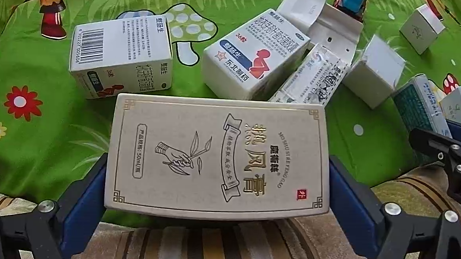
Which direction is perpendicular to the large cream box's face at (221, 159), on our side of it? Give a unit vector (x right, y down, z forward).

x=0.13, y=-0.22, z=-0.97

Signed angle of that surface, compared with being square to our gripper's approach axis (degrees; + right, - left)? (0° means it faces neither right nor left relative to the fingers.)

5

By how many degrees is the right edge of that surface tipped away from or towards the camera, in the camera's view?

5° away.

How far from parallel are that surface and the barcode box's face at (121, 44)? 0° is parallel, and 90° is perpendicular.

8°.

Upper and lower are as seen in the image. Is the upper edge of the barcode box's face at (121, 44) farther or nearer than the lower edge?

Farther.

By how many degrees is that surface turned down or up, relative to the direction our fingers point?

43° up.

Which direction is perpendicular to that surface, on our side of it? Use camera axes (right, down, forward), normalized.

x=0.24, y=-0.29, z=-0.93

